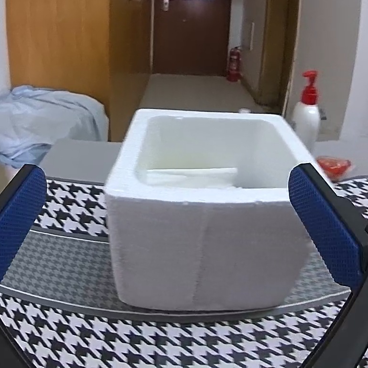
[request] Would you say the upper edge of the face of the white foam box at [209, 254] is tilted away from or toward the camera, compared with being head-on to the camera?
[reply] Toward the camera.
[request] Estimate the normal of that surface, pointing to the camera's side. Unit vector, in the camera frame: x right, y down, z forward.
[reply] (-0.01, 0.58, -0.81)
